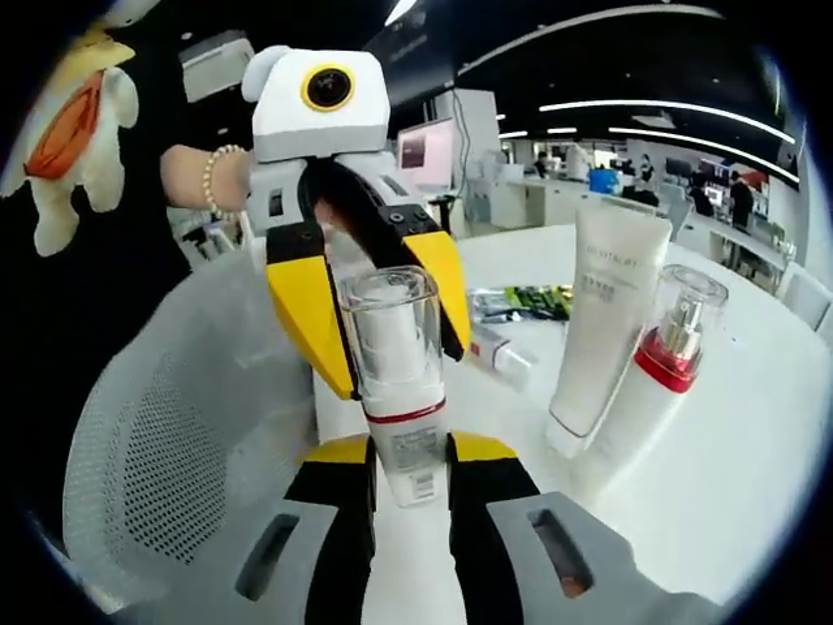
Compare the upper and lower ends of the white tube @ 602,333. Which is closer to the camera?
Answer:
upper
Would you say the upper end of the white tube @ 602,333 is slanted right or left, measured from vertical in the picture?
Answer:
right
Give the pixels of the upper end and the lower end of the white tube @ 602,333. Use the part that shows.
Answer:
620,206 and 558,453
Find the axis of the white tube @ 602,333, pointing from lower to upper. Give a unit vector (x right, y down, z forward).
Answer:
(-0.06, -0.91, -0.41)
